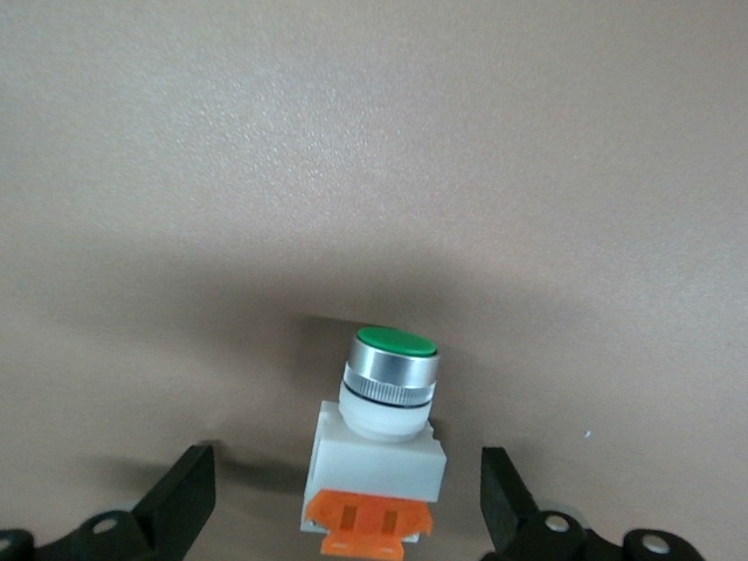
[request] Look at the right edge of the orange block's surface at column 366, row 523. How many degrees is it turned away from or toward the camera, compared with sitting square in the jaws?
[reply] 7 degrees away from the camera
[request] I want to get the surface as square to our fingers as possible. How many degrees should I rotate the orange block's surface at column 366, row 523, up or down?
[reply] turn it 2 degrees up
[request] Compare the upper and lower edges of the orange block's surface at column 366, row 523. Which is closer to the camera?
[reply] the upper edge
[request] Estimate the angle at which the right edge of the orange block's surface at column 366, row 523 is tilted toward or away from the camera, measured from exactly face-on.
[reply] 7 degrees away from the camera
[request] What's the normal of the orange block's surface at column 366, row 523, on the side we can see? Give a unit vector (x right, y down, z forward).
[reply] (0.11, 0.11, -0.99)
